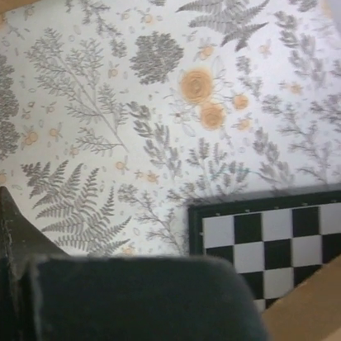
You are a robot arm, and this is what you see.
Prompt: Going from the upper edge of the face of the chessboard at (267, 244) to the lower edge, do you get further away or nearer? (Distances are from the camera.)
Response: Further away.

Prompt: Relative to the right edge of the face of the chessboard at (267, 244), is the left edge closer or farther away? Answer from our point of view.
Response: Closer.

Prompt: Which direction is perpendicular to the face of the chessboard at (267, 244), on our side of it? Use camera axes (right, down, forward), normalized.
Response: [0.49, 0.14, -0.86]

